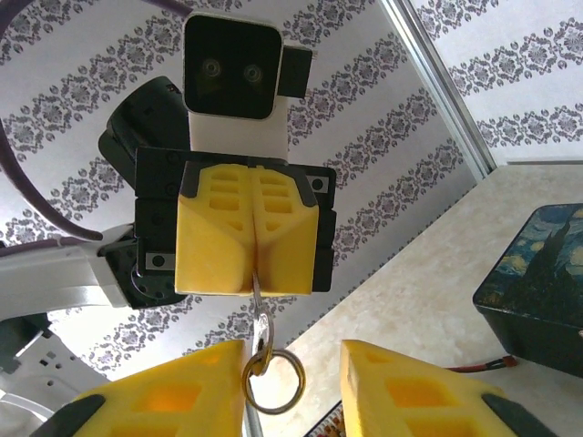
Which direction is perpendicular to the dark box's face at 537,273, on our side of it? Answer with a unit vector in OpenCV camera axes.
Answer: x=-0.59, y=-0.77, z=-0.25
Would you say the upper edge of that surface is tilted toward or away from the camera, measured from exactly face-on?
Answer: Away
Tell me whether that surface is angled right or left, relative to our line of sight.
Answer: Left
